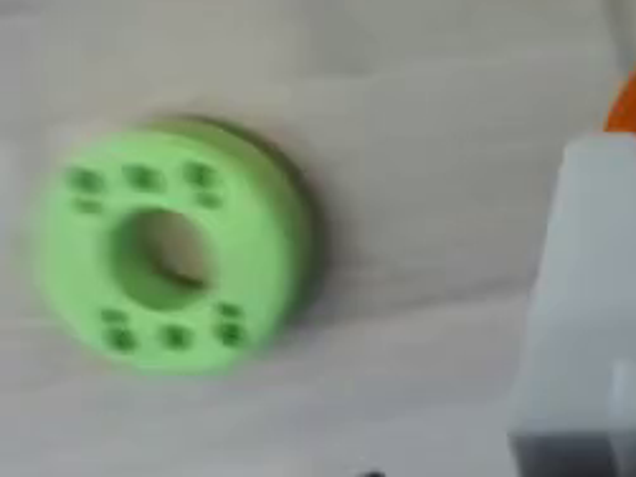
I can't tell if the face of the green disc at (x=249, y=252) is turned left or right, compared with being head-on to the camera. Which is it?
Left
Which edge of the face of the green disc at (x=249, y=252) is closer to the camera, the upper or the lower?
Upper
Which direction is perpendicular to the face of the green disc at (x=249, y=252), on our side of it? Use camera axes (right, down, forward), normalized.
[-0.43, 0.39, -0.82]
